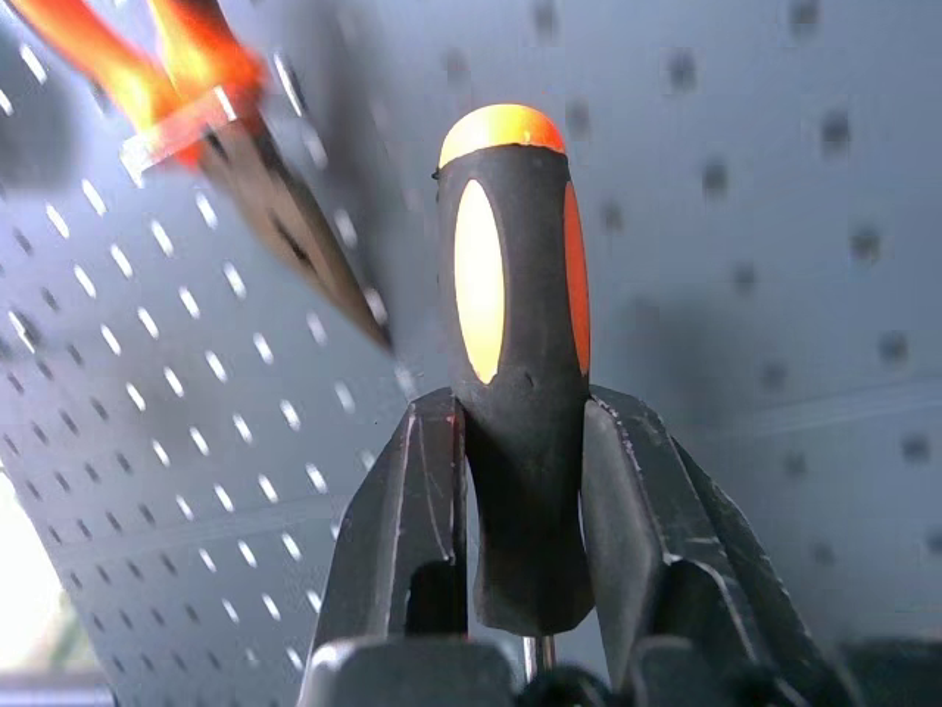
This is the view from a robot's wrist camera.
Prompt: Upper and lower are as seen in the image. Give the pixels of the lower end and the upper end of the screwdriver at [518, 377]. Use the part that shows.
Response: [539, 660] and [497, 104]

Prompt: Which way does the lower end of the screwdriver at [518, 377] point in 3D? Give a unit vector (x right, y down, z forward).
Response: x=0.08, y=1.00, z=0.06

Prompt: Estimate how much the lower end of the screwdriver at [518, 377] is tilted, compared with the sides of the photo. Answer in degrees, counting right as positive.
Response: 4

